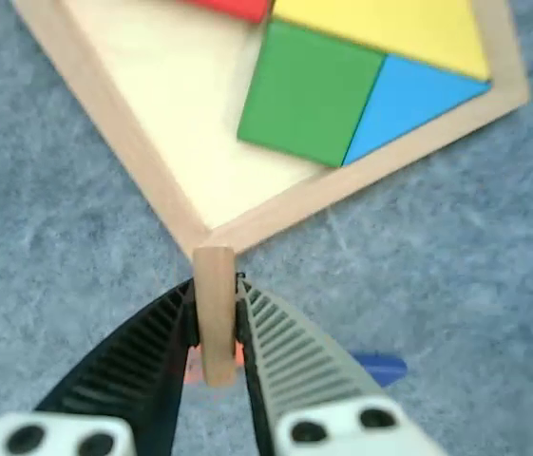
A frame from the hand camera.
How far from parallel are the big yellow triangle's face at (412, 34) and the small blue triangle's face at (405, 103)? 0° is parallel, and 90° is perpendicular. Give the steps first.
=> Normal (right, down, forward): x=0.08, y=0.40, z=-0.91
Other normal: x=0.06, y=0.42, z=-0.91
Result: 2 deg
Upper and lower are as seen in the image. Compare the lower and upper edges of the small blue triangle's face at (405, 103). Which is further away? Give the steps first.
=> Normal (right, down, forward): x=0.06, y=0.42, z=-0.91
Result: lower
